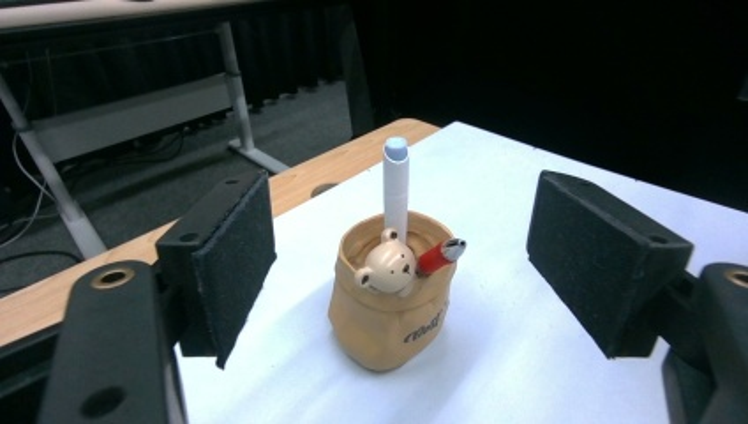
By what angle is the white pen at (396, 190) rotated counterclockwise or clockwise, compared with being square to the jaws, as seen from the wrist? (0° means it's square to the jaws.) 3° counterclockwise
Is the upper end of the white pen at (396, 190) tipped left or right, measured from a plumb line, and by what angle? 2° left
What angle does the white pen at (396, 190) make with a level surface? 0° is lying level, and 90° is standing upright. 86°
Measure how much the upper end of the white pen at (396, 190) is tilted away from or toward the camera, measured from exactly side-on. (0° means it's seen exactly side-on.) 37° toward
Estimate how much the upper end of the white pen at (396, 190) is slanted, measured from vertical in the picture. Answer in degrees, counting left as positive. 1
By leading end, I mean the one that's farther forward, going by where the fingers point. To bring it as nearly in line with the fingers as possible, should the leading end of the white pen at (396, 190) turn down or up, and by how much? turn it 68° up
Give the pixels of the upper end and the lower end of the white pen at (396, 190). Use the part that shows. (395, 136) and (396, 243)
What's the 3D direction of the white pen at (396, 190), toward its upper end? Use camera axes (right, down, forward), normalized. [-0.04, -0.77, -0.64]
